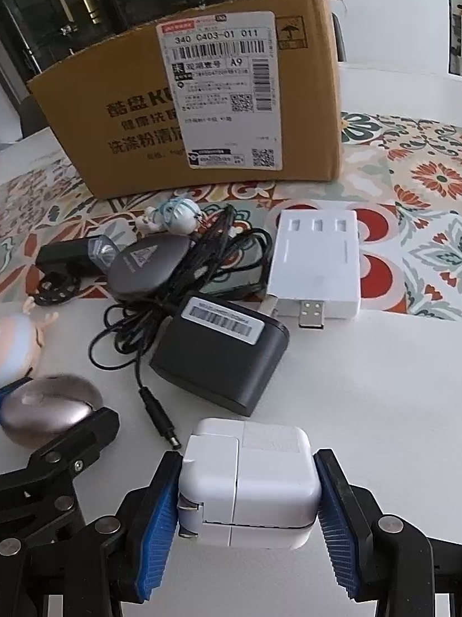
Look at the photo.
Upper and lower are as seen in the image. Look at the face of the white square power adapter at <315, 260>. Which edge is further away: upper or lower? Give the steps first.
Normal (right, down, forward): [-0.23, -0.59, -0.77]
Result: Upper.

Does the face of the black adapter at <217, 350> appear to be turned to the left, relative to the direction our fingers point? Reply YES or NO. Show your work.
Normal (right, down, forward): [-0.18, -0.42, -0.89]
Fingers: [0.05, -0.07, 1.00]
Result: YES

